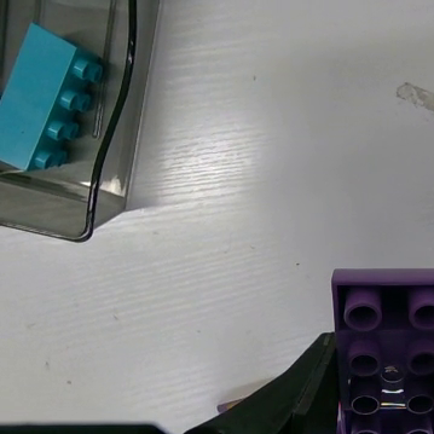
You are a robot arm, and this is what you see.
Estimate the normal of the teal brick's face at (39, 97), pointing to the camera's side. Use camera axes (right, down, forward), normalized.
x=-0.12, y=0.13, z=-0.98
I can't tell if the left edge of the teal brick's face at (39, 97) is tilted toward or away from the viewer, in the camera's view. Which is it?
Away
